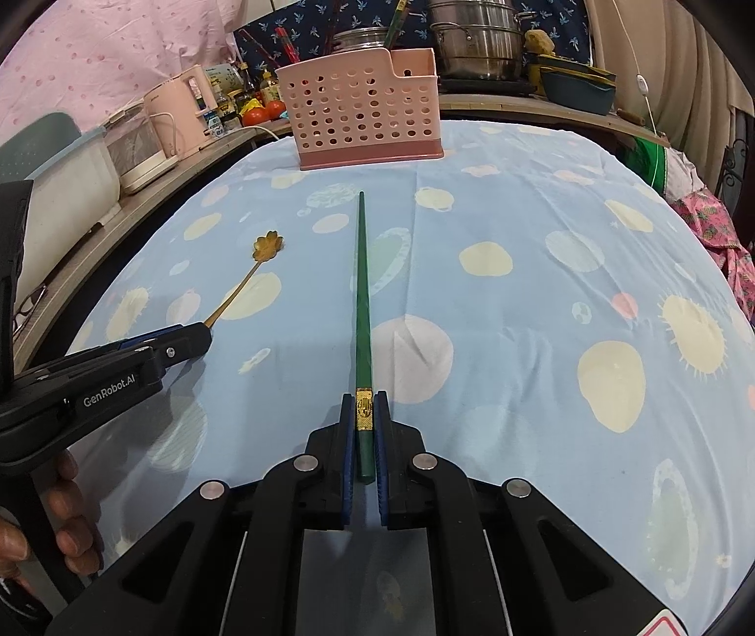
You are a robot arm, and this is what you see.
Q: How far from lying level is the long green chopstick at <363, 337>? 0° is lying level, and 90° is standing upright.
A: 2°
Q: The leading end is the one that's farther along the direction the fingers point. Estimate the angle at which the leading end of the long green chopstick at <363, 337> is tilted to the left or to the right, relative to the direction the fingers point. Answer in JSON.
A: {"direction": "left", "degrees": 1}
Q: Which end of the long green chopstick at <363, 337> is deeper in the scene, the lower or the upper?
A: upper
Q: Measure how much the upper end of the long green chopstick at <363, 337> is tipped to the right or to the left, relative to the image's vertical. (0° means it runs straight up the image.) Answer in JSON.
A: {"direction": "left", "degrees": 1}
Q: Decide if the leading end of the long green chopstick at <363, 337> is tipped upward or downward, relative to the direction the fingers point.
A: up
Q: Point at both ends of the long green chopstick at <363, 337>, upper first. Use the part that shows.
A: <360, 191> and <365, 484>
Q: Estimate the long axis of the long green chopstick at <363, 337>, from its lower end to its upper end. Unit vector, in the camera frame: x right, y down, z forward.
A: [-0.04, -0.72, 0.69]
